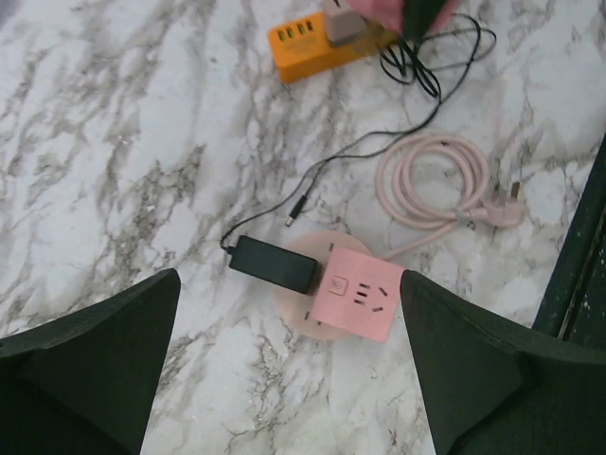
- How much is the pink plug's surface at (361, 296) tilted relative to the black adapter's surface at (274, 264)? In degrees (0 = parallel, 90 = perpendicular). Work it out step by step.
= Normal (right, down, forward): (-0.11, -0.19, -0.98)
Other normal: (-0.14, -0.15, -0.98)
Result: 3 degrees.
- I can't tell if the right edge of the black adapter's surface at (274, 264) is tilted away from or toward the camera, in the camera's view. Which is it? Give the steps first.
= Normal (right, down, forward): (-0.14, -0.15, -0.98)
Result: Toward.
